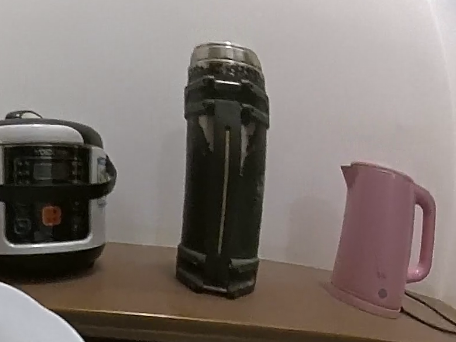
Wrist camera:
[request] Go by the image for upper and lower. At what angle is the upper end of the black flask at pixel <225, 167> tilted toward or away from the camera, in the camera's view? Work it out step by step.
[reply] Ends: upper <225, 42>; lower <212, 294>
Axis, lower to upper (right, down, forward): [0.10, -0.99, 0.07]
Result: 5° away
